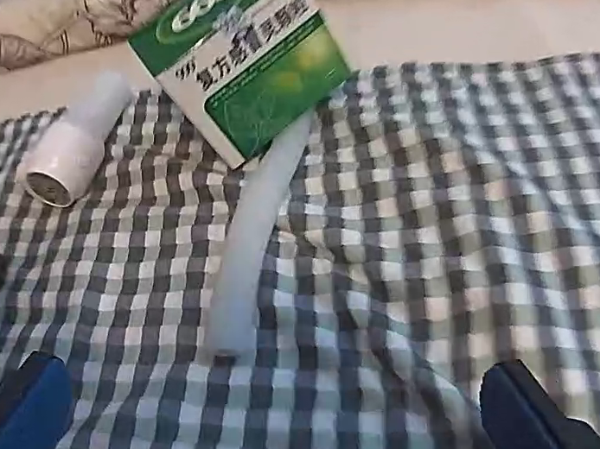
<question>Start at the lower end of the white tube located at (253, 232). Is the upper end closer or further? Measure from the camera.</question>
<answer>Further.</answer>
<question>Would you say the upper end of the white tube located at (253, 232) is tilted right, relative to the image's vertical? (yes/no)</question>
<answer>Yes.</answer>
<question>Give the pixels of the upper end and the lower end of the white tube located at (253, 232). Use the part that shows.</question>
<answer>(294, 104) and (214, 360)</answer>
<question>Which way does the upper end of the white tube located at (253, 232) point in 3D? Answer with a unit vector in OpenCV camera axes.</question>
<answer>[0.21, -0.82, 0.53]</answer>
